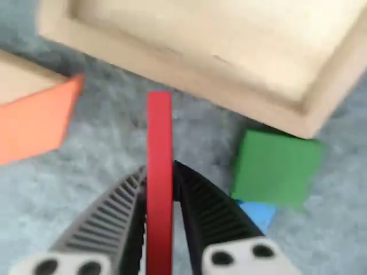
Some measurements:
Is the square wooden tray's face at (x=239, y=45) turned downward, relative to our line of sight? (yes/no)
yes
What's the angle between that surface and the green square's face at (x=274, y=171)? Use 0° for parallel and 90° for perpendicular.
8°
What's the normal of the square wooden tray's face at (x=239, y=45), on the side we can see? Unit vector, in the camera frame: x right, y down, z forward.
[0.04, 0.48, -0.87]
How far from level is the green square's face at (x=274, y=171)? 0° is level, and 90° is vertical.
8°
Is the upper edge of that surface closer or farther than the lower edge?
closer
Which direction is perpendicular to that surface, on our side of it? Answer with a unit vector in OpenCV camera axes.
[0.01, 0.36, -0.93]
